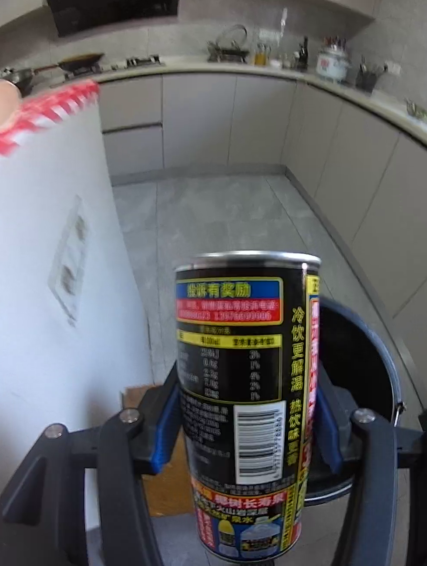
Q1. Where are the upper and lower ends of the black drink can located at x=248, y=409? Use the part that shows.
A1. x=254, y=251 and x=239, y=562

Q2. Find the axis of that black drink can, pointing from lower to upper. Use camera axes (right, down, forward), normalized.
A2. [0.05, -1.00, 0.08]

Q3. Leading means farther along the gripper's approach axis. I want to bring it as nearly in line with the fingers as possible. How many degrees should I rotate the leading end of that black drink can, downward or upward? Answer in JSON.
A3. {"turn": "down", "degrees": 73}

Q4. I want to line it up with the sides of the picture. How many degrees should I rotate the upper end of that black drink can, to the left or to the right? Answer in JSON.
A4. {"turn": "left", "degrees": 3}

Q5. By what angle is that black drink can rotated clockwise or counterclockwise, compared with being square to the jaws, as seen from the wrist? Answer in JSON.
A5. {"direction": "CW", "degrees": 2}

